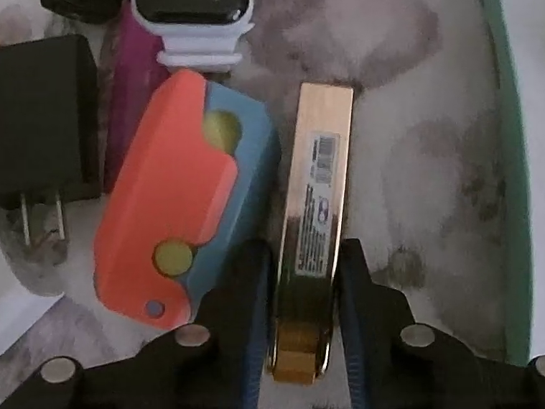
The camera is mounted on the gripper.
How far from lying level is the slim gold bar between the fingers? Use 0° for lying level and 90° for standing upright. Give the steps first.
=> Ends: upper column 329, row 84; lower column 291, row 383
Axis, lower to upper (right, down, forward): (0.14, -0.99, 0.09)
Up: (-0.19, -0.13, -0.97)
Result: 1°
